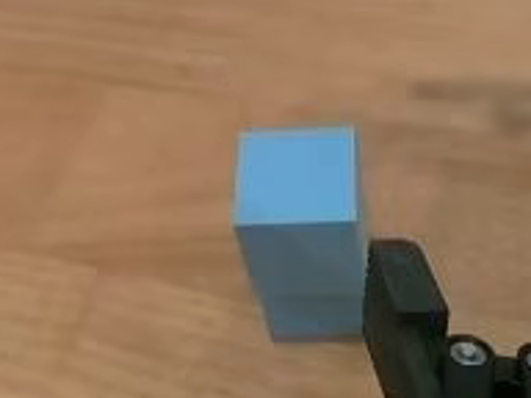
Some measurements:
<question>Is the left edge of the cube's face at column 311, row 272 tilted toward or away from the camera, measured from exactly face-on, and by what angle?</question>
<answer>Away from the camera by 2 degrees.</answer>
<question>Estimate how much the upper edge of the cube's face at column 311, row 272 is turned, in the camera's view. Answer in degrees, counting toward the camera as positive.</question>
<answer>61</answer>
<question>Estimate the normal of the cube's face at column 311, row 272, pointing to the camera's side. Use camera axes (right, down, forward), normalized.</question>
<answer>(-0.03, 0.84, -0.54)</answer>
